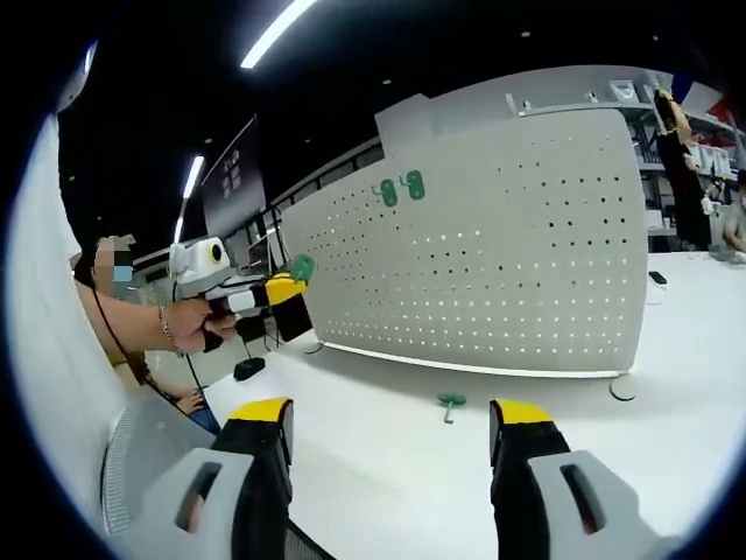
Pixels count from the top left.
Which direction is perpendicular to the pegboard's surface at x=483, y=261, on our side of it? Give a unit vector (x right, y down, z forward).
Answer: [-0.62, 0.30, -0.72]
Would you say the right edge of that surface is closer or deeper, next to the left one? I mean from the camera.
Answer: Closer
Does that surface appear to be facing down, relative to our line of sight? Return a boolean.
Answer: True
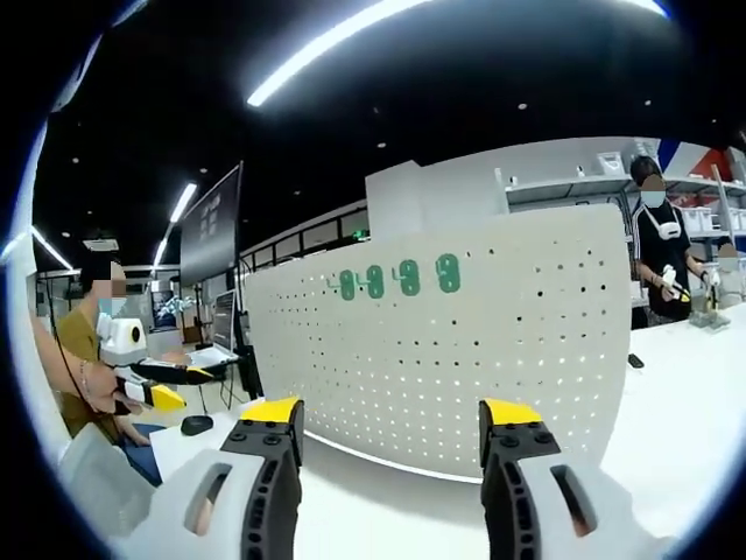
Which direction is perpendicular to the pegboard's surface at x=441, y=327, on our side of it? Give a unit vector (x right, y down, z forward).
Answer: [-0.56, 0.04, -0.83]
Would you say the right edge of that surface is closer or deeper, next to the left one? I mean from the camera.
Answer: Closer
